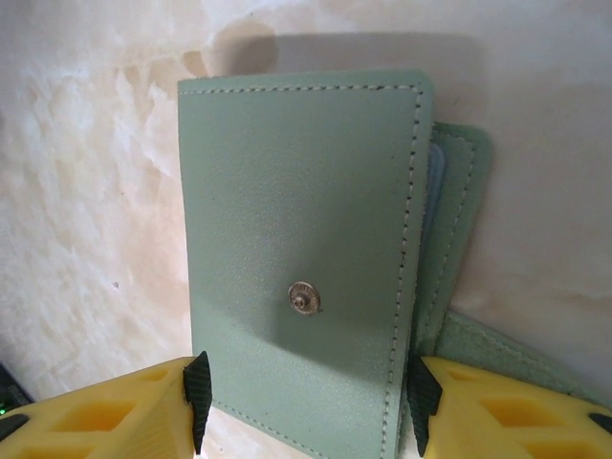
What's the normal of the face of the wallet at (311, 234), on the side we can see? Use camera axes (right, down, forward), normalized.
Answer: [-0.51, 0.26, -0.82]
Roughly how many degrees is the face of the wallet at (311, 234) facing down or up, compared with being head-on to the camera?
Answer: 18 deg down
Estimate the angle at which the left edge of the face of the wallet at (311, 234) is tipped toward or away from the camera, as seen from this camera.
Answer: 31 deg away
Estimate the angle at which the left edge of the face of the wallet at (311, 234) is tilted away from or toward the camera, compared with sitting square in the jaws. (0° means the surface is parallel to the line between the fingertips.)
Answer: 31 deg away
